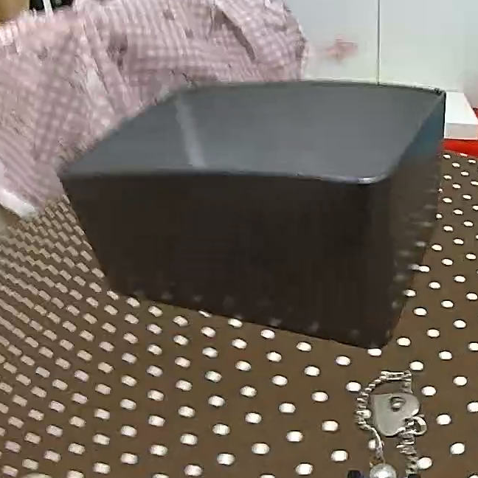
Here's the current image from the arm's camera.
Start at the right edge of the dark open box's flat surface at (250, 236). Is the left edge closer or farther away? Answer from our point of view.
Farther away.
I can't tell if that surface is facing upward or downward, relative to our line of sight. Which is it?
Down.
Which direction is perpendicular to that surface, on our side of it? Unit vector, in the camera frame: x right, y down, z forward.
(-0.48, 0.58, -0.66)
